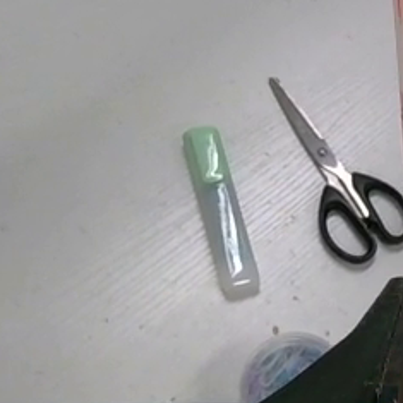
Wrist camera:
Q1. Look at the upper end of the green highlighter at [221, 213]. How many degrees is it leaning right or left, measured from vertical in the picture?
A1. left by 16°

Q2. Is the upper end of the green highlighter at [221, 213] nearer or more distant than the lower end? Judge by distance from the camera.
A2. more distant

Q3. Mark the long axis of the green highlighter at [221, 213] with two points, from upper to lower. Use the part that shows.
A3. [197, 128] and [245, 297]

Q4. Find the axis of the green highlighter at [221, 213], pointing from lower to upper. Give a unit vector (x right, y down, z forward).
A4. (-0.24, -0.91, 0.34)

